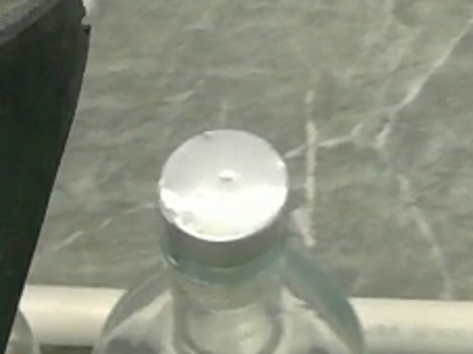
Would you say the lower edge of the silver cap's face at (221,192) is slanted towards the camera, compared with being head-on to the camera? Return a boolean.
True
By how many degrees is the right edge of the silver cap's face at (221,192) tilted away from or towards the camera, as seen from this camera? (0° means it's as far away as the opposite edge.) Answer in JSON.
{"direction": "towards", "degrees": 4}
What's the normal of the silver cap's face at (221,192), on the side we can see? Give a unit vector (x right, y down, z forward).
[-0.05, -0.55, -0.84]
